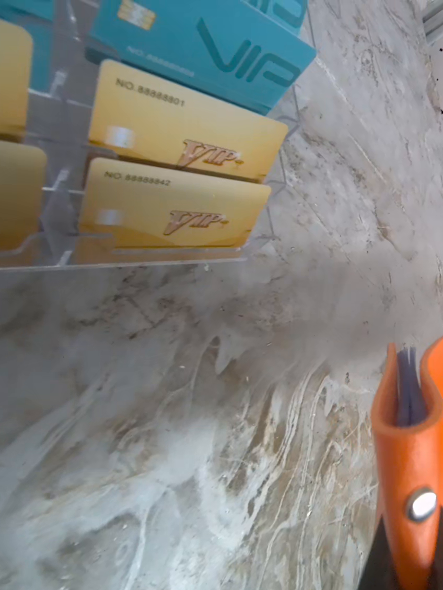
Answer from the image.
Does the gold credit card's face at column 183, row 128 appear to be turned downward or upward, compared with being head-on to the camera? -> Down
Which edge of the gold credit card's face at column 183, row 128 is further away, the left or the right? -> Right
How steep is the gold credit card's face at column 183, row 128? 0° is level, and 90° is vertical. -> 60 degrees
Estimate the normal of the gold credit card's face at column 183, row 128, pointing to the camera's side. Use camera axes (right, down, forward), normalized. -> x=0.45, y=0.74, z=-0.51
